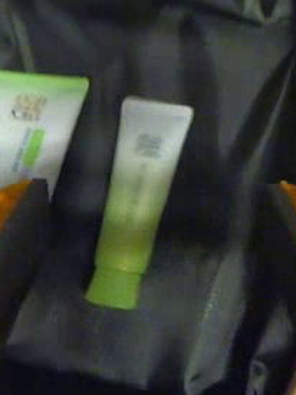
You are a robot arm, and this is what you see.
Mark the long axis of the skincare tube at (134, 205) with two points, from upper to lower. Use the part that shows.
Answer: (157, 100) and (110, 307)
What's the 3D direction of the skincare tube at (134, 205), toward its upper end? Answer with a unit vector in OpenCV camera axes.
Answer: x=0.18, y=-0.98, z=0.12
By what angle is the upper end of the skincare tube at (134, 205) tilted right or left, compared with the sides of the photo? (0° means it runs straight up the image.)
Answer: right by 13°
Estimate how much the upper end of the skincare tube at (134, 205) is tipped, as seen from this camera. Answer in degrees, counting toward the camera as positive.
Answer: -6
